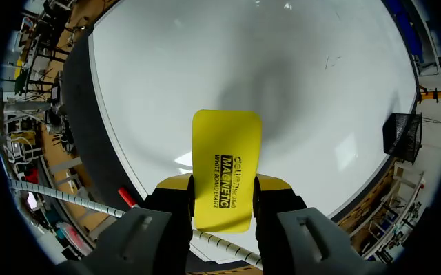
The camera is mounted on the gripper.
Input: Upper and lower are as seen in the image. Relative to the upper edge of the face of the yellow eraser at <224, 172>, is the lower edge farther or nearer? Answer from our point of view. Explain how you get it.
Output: Normal (right, down, forward): (-0.02, 0.12, -0.99)
Result: Farther
